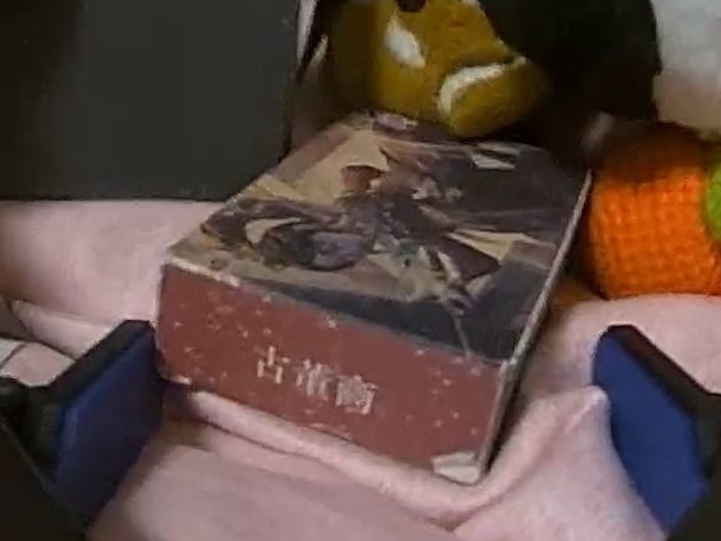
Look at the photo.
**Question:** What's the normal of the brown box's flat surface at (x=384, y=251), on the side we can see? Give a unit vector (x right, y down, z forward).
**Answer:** [0.14, -0.90, -0.42]

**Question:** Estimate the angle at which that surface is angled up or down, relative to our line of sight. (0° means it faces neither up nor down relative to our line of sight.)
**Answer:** Up by 66°

